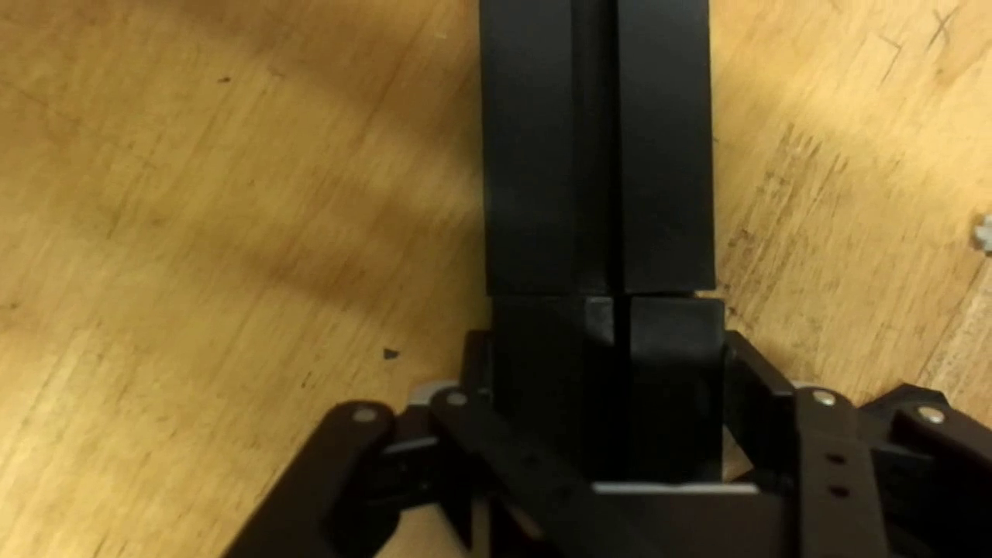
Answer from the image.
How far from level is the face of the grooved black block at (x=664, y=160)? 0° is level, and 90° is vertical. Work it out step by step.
Normal (right, down, forward): (0.00, -0.05, -1.00)
Up: (0.01, -0.01, -1.00)
Result: 3°.
